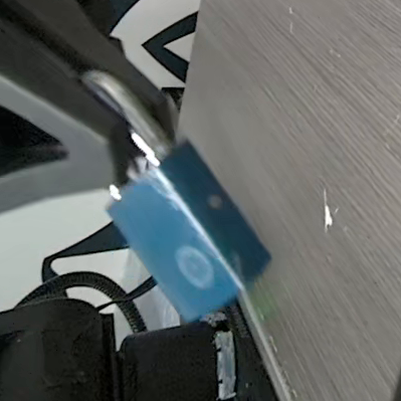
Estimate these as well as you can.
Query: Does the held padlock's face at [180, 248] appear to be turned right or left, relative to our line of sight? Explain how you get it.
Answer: Normal (right, down, forward): (-0.64, 0.53, -0.56)
Result: Left.
